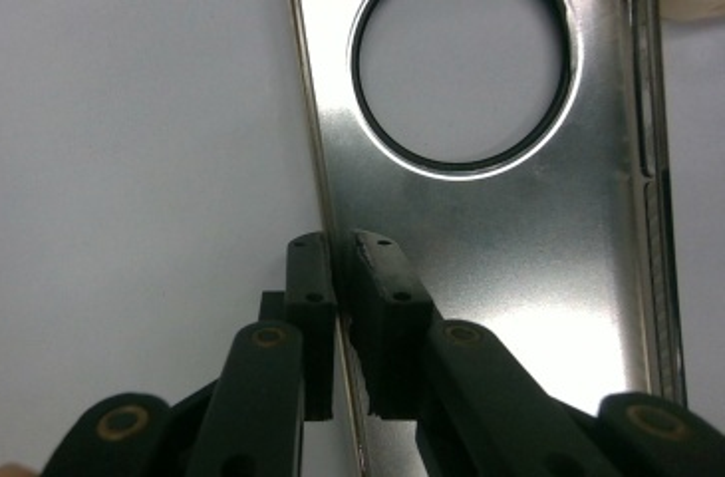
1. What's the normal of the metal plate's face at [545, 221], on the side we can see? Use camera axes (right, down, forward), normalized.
x=0.10, y=0.07, z=-0.99
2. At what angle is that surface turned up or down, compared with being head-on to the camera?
Down by 2 degrees.
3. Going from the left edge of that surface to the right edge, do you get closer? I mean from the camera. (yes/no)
No.
